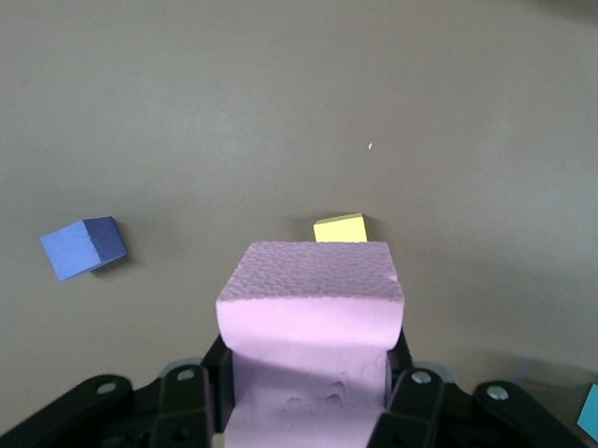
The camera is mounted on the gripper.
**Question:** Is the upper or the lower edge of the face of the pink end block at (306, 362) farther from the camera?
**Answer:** the lower edge

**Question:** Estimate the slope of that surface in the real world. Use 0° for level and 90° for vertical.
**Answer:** 12 degrees

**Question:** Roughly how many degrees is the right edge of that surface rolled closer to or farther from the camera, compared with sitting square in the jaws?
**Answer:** 0 degrees

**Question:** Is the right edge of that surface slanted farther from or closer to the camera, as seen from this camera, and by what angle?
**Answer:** closer to the camera by 5 degrees

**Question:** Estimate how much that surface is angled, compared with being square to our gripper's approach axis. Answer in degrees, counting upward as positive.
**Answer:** -8

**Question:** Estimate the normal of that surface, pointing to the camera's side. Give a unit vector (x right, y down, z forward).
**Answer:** (-0.10, 0.28, -0.95)

